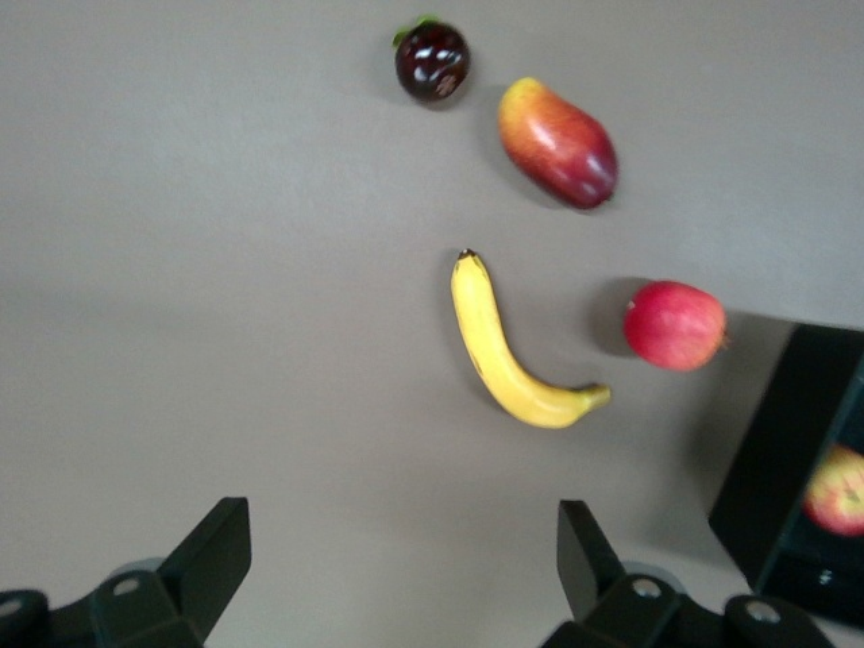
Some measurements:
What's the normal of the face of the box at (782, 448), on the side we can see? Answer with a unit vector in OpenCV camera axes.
(-0.95, -0.30, 0.04)
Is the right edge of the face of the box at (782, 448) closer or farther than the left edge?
Closer.
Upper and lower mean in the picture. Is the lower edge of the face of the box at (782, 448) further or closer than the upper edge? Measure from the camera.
Closer.
